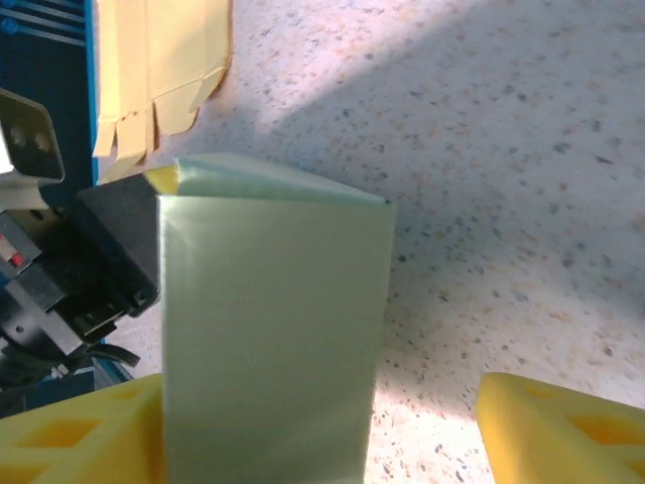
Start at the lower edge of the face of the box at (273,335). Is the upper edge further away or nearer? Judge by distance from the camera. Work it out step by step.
Normal (right, down, forward): x=0.17, y=0.19, z=-0.97
Result: nearer
